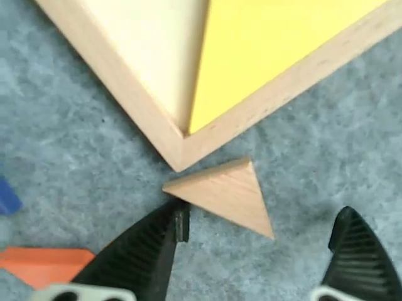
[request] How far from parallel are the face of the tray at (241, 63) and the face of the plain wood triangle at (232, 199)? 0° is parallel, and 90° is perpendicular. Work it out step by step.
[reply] Normal (right, down, forward): x=0.02, y=0.36, z=-0.93
Other normal: x=0.01, y=0.39, z=-0.92
Result: 2°
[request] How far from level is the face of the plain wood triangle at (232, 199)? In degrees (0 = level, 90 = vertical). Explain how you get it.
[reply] Normal (right, down, forward): x=0.01, y=0.39, z=-0.92
Up: x=0.01, y=0.34, z=-0.94
Result: 3°
